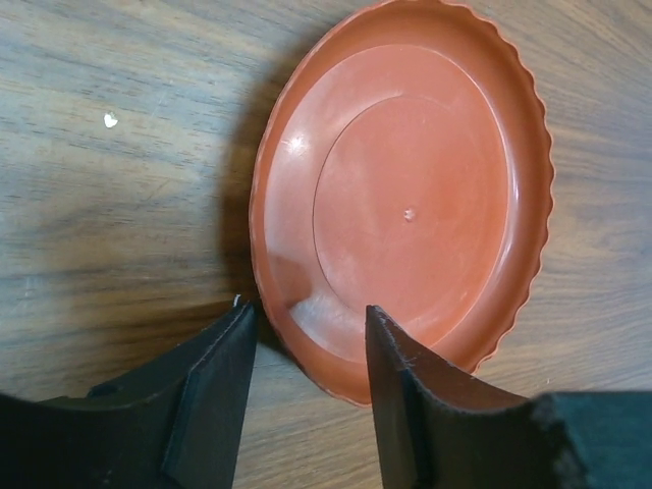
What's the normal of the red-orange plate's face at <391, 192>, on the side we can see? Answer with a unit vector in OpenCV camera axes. (0.49, 0.16, -0.86)
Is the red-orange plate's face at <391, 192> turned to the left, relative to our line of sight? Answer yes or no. No.
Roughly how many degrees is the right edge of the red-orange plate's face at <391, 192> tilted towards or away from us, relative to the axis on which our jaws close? 29 degrees away.
